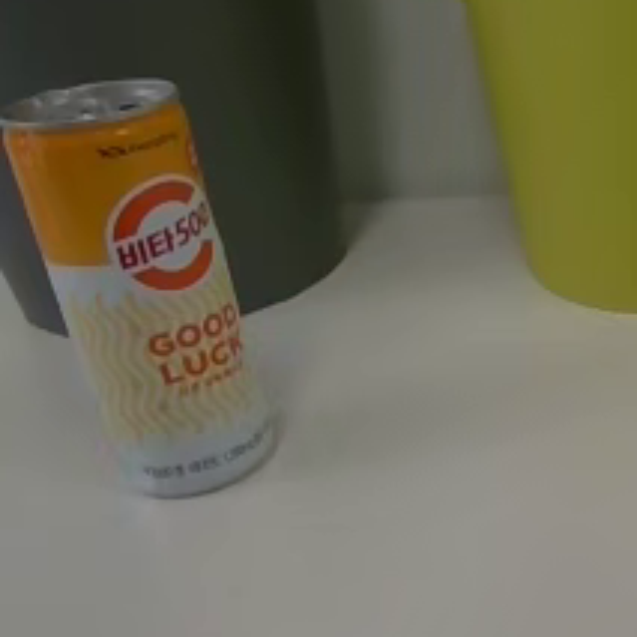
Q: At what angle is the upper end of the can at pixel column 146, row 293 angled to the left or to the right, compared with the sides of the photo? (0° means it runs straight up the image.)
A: Left by 16°
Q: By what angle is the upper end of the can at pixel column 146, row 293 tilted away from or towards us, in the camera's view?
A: Towards by 21°
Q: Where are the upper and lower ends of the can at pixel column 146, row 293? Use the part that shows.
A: column 87, row 83 and column 202, row 491
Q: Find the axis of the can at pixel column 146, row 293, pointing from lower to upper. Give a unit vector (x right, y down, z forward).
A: [-0.17, -0.90, -0.40]
